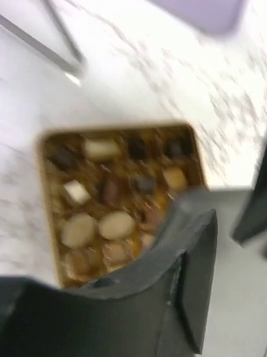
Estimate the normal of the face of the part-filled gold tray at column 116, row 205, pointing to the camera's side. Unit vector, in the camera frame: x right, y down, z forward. x=0.27, y=-0.18, z=-0.95
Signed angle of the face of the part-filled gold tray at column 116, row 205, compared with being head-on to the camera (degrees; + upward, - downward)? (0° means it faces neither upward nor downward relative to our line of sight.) 7
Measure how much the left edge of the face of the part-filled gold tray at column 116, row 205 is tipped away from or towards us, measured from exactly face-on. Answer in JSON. {"direction": "towards", "degrees": 13}
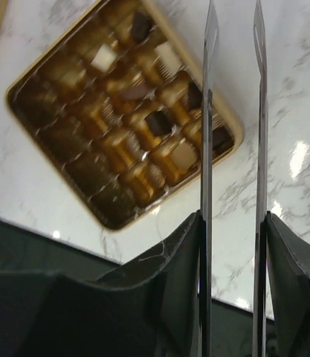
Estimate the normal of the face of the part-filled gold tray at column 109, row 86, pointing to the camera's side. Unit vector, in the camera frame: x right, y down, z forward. x=-0.24, y=0.30, z=-0.92
